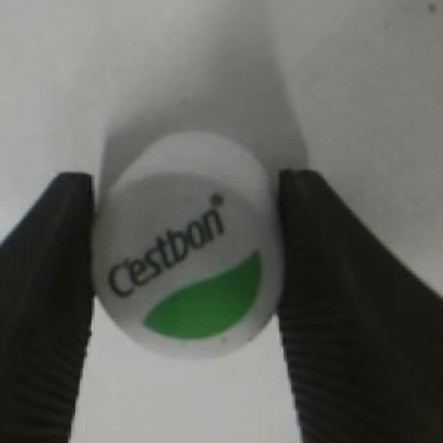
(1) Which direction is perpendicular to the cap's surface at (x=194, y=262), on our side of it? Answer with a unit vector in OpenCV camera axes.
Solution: x=-0.12, y=0.25, z=-0.96
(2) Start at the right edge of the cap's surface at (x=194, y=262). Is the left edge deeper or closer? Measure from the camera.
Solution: deeper
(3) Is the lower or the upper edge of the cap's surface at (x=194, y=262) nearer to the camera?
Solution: upper
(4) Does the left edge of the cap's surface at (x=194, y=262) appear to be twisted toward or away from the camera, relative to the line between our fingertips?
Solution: away
